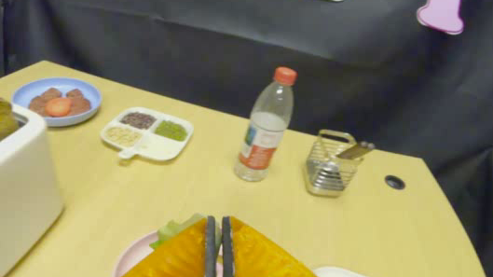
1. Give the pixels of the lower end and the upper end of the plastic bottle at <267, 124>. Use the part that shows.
<247, 180> and <287, 67>
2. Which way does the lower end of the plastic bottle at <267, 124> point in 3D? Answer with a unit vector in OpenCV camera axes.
x=-0.25, y=0.87, z=0.42
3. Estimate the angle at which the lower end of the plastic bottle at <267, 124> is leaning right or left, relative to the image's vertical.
19 degrees left
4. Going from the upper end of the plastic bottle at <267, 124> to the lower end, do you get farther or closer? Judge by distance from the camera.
Farther
